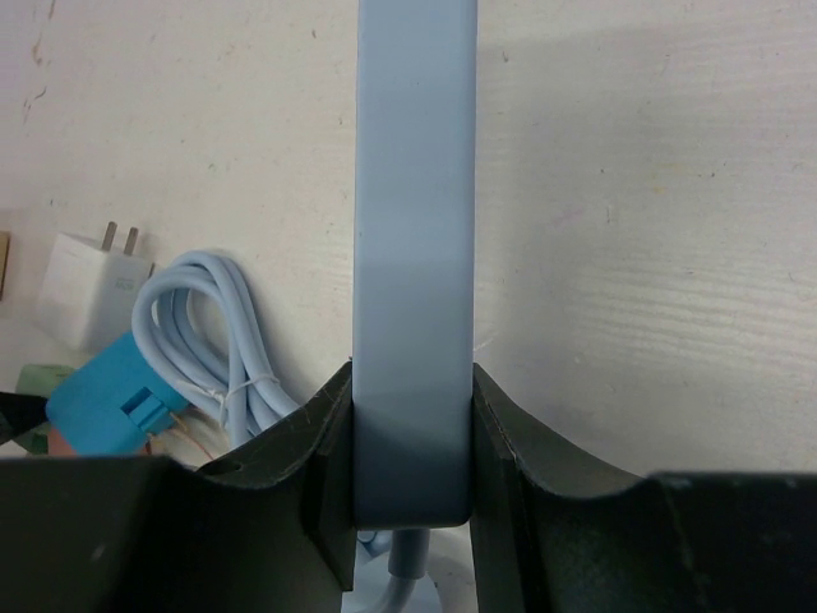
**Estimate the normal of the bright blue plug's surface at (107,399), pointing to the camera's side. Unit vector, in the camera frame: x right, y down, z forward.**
x=-0.19, y=-0.37, z=-0.91

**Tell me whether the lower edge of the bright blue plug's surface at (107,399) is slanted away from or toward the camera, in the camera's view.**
Toward.

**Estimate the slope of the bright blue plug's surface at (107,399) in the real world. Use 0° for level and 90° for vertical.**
21°.

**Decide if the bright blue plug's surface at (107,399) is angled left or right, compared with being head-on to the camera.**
Left.

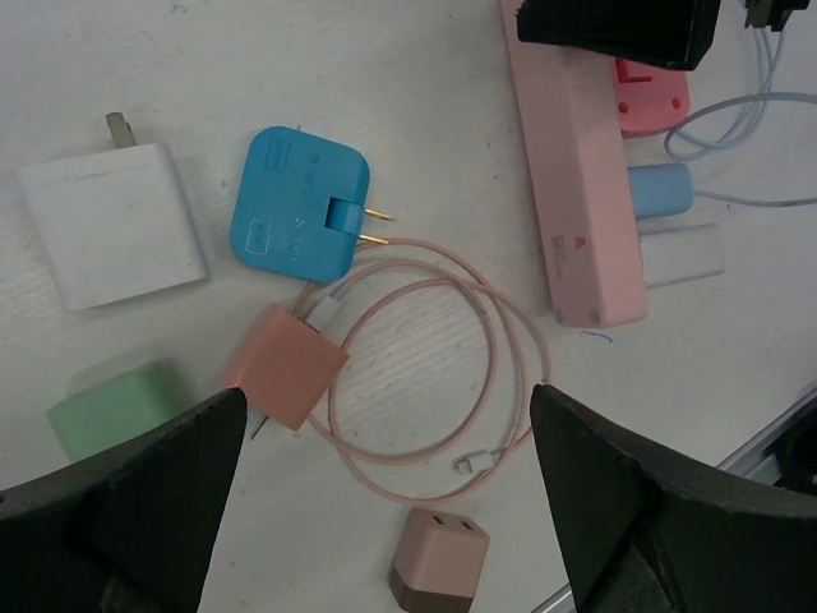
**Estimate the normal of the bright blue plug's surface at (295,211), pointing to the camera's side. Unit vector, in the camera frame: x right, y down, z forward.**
x=0.33, y=0.02, z=-0.94

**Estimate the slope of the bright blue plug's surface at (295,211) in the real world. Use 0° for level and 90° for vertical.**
2°.

